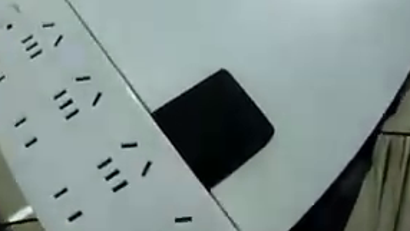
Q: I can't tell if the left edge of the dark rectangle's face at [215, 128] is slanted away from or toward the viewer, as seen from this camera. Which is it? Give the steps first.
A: Normal (right, down, forward): x=0.25, y=-0.35, z=-0.90
Result: toward the viewer
